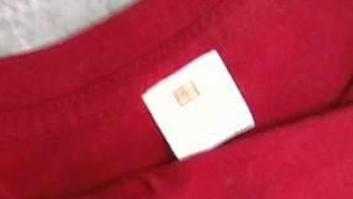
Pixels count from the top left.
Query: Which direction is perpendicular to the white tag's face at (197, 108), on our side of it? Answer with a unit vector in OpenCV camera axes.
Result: x=0.52, y=0.05, z=-0.85
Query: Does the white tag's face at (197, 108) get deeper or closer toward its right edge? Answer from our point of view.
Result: Deeper
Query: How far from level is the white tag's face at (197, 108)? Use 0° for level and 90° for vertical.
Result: 4 degrees
